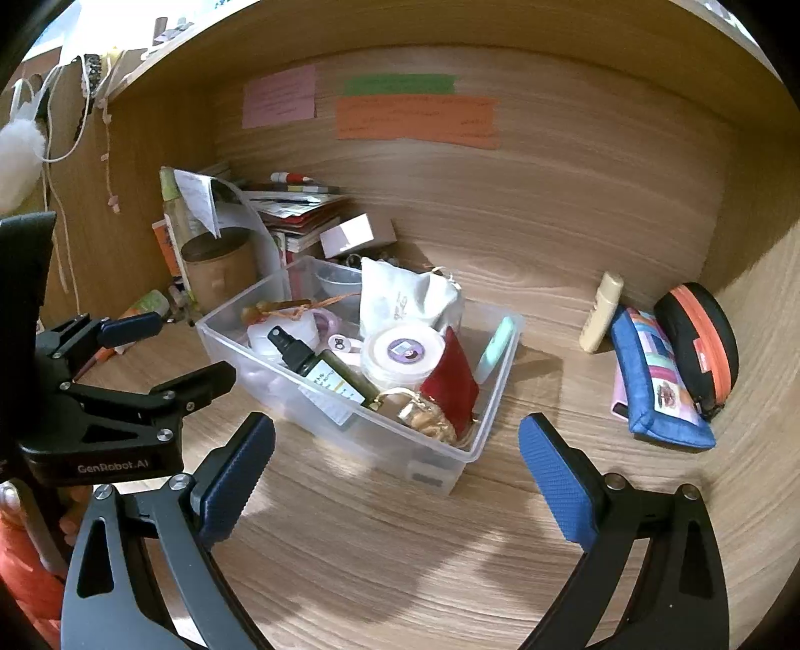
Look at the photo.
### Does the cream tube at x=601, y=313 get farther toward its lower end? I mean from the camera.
Yes

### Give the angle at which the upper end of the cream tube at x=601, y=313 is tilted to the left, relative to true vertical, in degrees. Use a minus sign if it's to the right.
1

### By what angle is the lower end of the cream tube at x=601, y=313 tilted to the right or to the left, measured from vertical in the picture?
To the left by 21 degrees

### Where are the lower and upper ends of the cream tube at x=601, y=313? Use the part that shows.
x=585, y=352 and x=616, y=273

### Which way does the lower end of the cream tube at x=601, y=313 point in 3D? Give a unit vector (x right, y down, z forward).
(-0.01, 0.81, 0.59)

